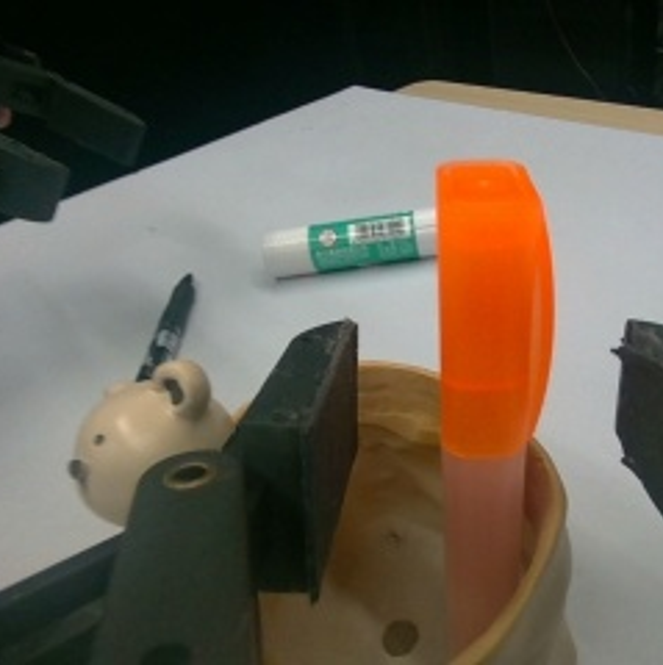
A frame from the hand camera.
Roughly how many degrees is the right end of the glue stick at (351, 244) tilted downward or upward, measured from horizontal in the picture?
8° up
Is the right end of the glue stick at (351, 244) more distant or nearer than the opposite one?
nearer
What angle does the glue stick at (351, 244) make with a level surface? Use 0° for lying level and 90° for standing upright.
0°
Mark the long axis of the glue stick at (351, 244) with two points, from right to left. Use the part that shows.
(437, 232) and (262, 257)
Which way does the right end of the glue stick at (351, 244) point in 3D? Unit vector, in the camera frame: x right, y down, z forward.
(0.96, -0.13, -0.24)
